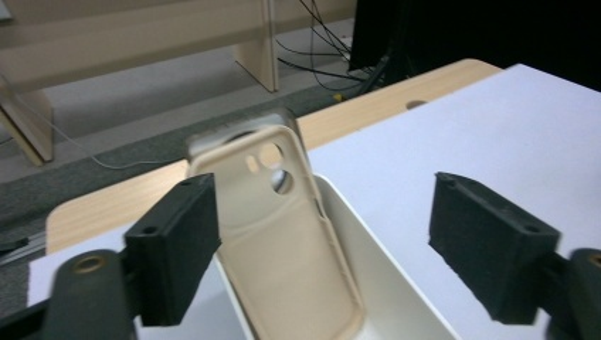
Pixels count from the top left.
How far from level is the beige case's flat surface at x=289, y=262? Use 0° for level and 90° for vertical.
50°
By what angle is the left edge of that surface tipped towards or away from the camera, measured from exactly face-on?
towards the camera by 27°
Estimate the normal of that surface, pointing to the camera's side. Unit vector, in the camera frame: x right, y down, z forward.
[0.48, -0.06, -0.88]
